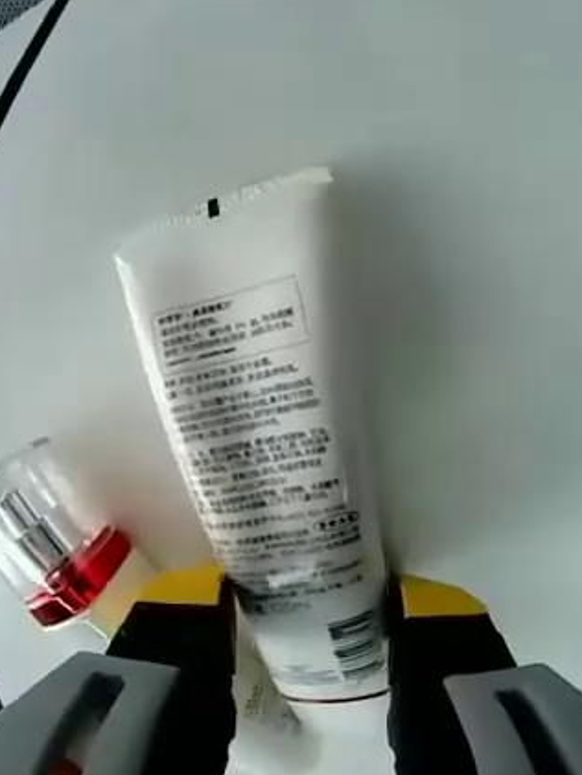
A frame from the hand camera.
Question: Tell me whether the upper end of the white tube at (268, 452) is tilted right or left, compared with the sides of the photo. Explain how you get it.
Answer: Ends: upper (208, 191); lower (345, 707)
Result: left

